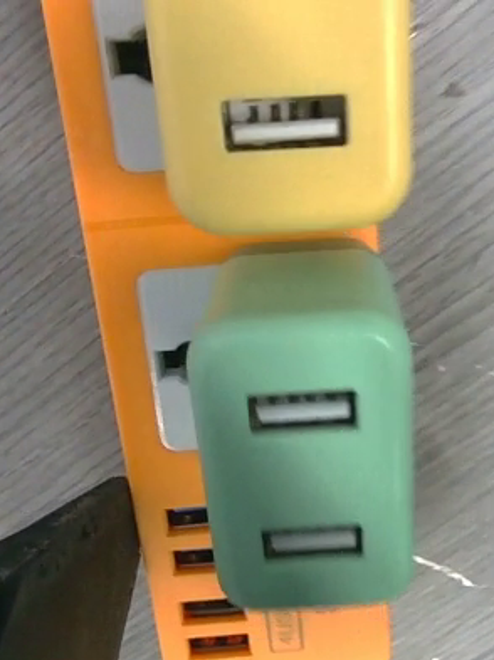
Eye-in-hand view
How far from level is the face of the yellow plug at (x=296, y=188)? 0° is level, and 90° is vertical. 2 degrees.
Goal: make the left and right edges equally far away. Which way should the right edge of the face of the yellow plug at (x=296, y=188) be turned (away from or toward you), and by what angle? 0 degrees.
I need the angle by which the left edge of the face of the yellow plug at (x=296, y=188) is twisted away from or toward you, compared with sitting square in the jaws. 2 degrees toward me.
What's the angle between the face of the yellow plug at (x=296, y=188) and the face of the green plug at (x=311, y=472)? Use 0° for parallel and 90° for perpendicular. 2 degrees.
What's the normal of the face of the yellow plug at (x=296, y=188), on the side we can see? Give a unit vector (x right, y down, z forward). [-0.06, 0.31, -0.95]
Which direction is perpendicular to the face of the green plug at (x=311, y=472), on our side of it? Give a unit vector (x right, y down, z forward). [-0.09, 0.30, -0.95]
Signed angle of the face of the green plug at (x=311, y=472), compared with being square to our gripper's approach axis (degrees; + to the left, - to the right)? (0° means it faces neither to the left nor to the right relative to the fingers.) -1
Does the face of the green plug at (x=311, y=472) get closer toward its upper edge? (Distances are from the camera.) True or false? True.
